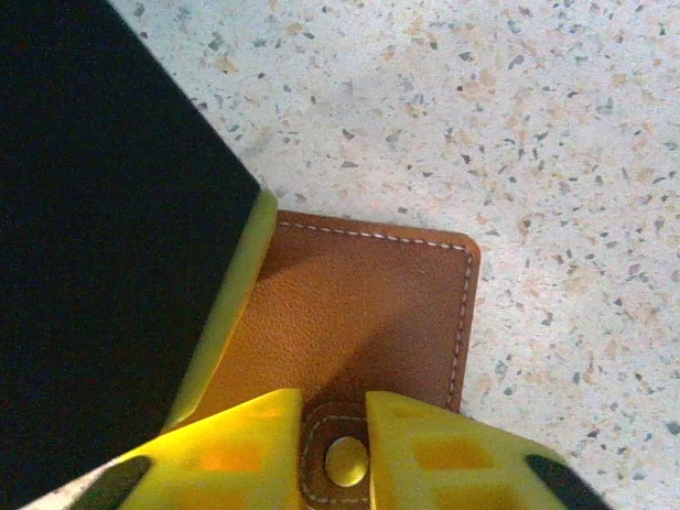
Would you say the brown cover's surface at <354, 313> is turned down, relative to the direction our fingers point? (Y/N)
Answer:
N
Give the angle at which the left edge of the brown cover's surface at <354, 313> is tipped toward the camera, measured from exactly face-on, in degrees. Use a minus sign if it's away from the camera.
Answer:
7
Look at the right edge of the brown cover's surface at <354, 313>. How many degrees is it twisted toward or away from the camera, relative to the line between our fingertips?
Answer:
Away from the camera by 4°.
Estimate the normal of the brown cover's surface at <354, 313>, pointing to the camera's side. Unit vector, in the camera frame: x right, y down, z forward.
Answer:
[0.09, -0.03, -1.00]
